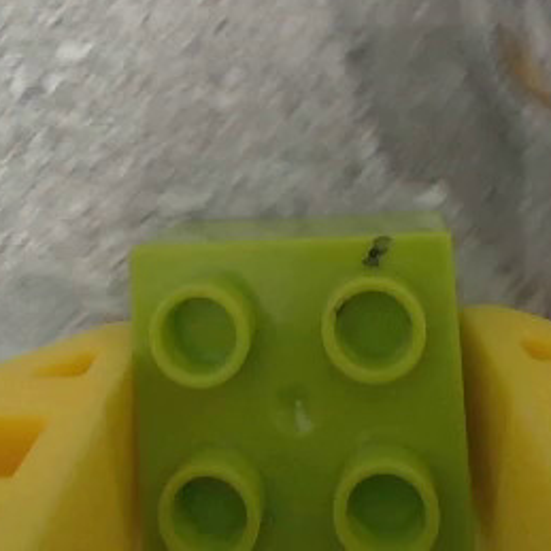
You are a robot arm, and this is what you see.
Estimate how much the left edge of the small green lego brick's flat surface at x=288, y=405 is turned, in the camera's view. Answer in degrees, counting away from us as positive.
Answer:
6
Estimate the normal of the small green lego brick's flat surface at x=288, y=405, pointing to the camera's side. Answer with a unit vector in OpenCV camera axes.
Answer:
[-0.11, 0.05, -0.99]
